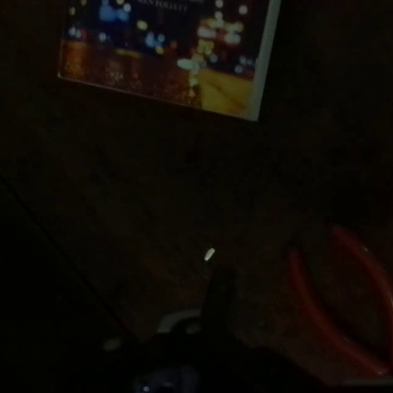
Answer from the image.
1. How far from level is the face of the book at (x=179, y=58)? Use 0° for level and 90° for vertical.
5 deg
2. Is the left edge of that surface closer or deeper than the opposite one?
deeper
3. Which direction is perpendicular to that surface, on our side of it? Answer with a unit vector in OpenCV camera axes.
(-0.34, 0.10, -0.94)
